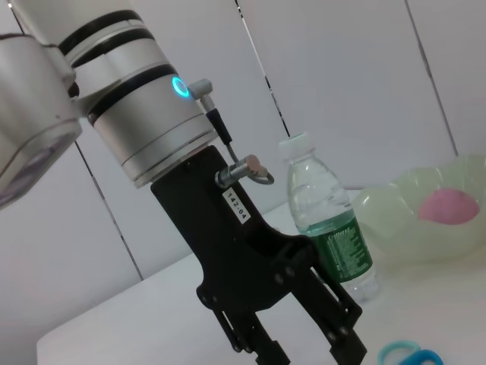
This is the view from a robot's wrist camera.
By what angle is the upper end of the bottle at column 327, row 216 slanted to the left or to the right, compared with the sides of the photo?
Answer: 27° to the left
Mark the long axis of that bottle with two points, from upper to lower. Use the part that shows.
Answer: column 288, row 138 and column 369, row 299
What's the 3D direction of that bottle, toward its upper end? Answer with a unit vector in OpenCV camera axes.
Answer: x=-0.45, y=-0.89, z=-0.02
